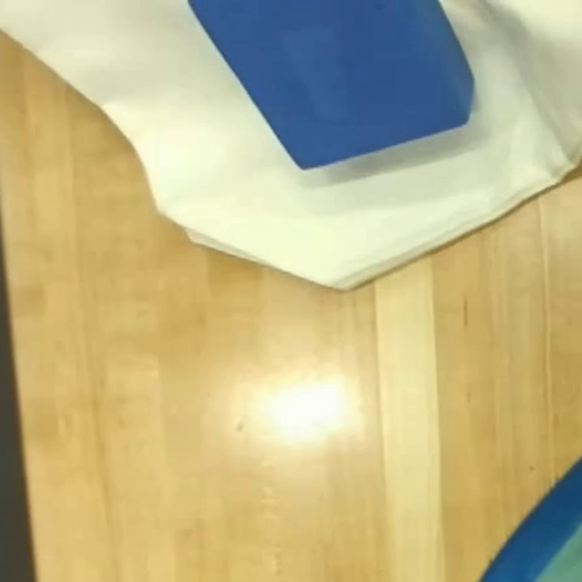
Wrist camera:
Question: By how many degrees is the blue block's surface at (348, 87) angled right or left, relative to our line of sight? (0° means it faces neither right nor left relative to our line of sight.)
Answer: Left by 5 degrees

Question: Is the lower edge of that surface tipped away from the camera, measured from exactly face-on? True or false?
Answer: True

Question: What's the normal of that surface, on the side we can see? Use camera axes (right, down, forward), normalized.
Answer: [-0.10, 0.62, -0.78]

